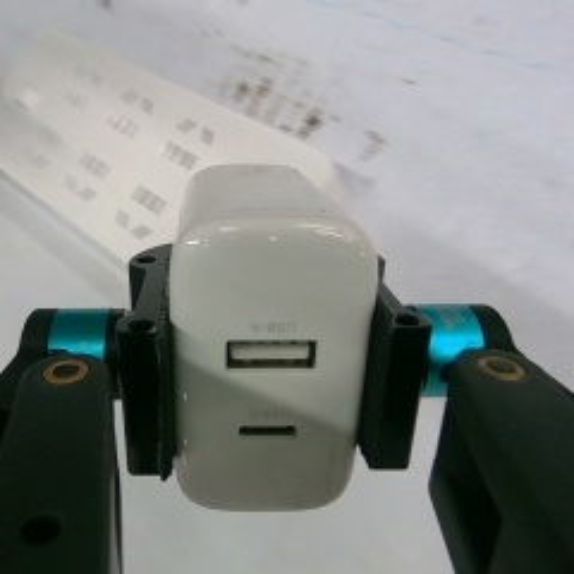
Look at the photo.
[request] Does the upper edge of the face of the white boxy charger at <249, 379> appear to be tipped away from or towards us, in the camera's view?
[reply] Towards
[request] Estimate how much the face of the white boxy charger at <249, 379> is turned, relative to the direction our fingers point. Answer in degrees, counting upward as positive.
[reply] -1
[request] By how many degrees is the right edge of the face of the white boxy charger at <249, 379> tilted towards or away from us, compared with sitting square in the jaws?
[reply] 1° towards
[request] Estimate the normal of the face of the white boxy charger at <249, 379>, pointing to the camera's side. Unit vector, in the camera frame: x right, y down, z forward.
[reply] x=0.15, y=0.32, z=-0.93
